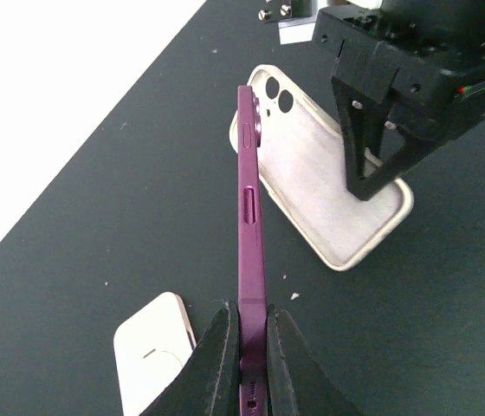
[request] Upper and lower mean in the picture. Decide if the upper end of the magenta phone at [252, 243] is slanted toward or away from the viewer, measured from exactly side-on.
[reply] away
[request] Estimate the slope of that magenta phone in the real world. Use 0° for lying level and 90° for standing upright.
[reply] 6°
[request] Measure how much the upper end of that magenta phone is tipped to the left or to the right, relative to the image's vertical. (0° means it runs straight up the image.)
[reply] 1° left
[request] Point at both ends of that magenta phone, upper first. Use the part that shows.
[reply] [248, 86] and [256, 415]
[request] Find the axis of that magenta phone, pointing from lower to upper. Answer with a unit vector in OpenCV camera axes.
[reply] (0.00, -0.78, 0.63)
